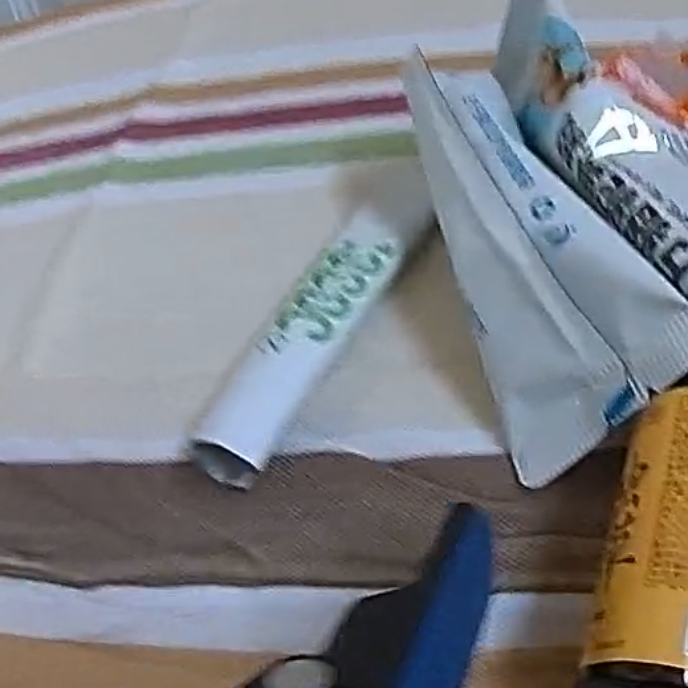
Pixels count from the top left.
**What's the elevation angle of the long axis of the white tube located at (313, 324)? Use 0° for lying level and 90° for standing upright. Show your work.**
Ends: upper (422, 176); lower (212, 478)
Axis, lower to upper (right, down, forward): [0.44, -0.67, 0.60]
Up: [-0.25, -0.63, -0.74]
Result: 8°.

